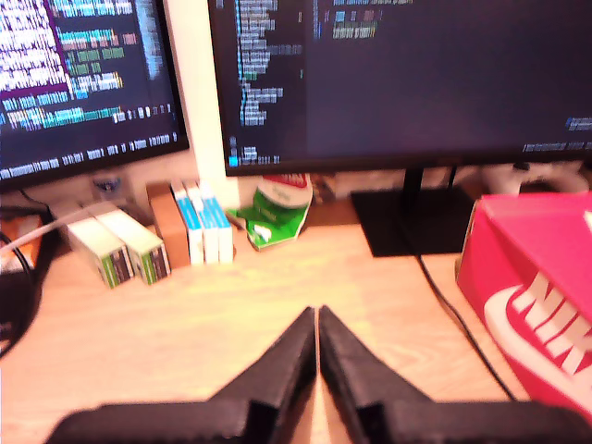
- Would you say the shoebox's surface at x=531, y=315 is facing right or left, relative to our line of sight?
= Left.
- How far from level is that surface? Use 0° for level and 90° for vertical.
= 88°.
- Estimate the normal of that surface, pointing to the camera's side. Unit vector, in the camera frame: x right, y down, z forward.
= (-0.99, 0.04, -0.12)
